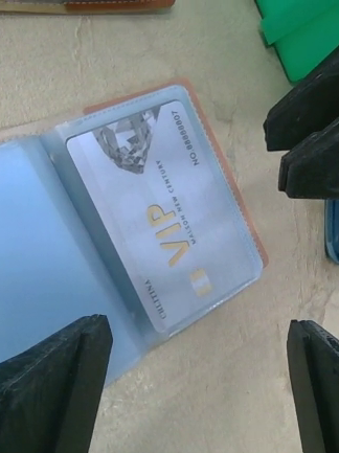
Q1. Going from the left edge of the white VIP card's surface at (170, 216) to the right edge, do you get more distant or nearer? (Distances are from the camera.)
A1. more distant

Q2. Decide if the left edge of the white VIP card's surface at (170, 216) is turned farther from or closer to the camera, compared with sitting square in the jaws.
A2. closer

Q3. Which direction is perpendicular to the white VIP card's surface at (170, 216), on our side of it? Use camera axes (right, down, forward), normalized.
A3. [0.40, -0.07, -0.92]

